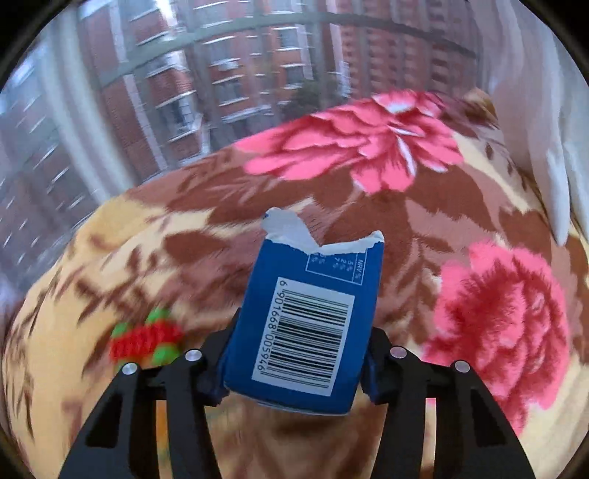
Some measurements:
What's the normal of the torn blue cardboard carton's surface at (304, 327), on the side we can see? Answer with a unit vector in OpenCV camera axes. x=0.05, y=-0.36, z=-0.93
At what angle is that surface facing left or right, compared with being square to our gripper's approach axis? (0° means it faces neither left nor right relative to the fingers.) right by 4°
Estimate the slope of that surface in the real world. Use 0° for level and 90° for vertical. 22°
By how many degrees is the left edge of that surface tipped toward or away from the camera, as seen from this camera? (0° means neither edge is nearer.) toward the camera by 5°
